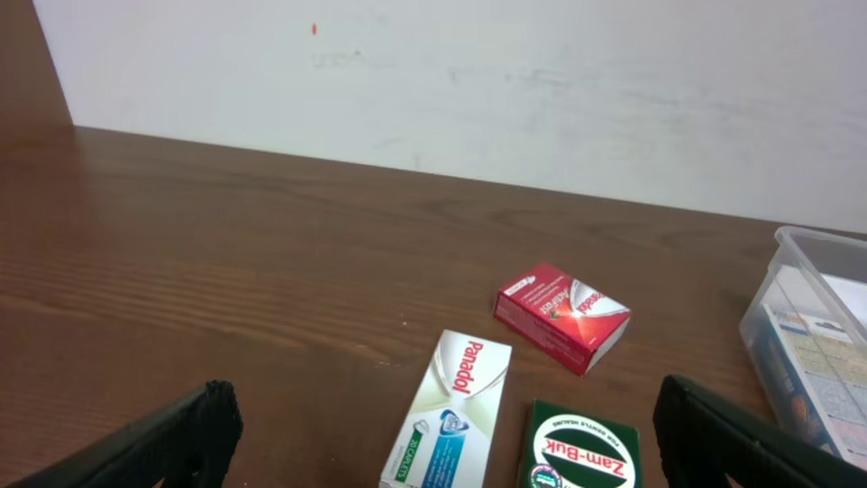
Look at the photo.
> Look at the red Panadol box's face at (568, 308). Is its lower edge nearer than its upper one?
Yes
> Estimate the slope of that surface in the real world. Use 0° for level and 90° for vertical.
1°
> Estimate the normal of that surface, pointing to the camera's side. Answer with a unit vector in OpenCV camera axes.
[0.09, -0.83, -0.55]
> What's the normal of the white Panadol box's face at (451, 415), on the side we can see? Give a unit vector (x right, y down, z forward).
[0.09, -0.85, -0.53]
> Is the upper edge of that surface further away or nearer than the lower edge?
Further away
